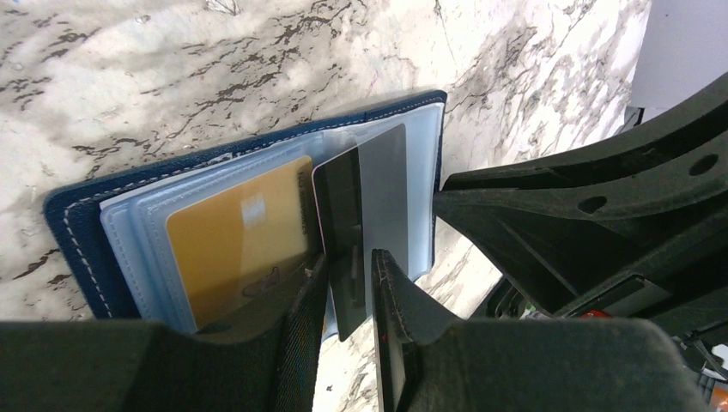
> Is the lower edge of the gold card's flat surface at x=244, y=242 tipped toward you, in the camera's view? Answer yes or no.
no
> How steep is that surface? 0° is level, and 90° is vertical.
3 degrees
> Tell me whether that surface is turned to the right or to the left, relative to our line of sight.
right
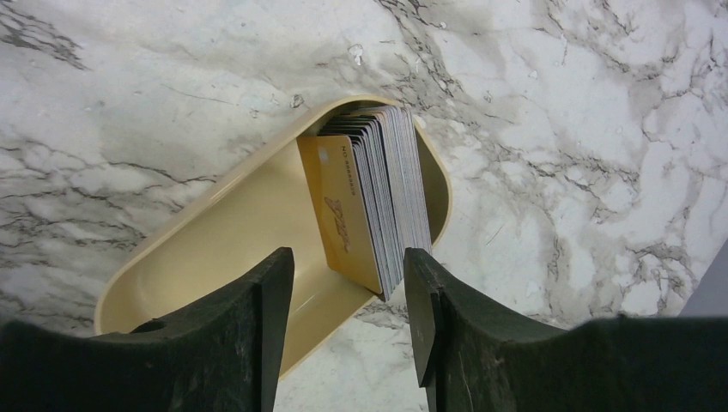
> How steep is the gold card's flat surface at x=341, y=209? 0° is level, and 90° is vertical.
73 degrees
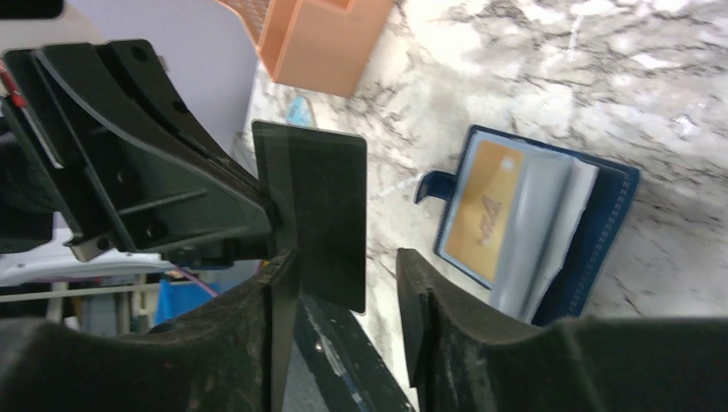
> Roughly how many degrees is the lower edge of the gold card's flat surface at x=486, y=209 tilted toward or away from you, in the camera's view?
1 degree toward
